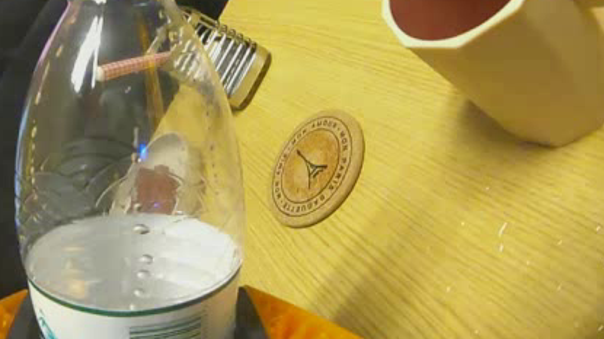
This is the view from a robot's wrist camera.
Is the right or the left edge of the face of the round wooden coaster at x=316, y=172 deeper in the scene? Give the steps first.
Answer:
Normal (right, down, forward): x=-0.65, y=-0.42, z=-0.63
Result: Left
